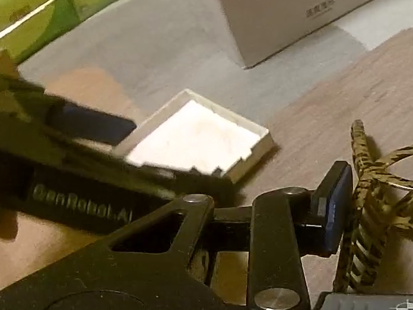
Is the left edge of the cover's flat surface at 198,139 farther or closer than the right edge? Farther
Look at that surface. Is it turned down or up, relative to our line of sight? Up
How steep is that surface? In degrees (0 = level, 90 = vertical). 0 degrees
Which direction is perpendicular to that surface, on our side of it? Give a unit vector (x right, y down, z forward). (-0.42, -0.68, -0.60)
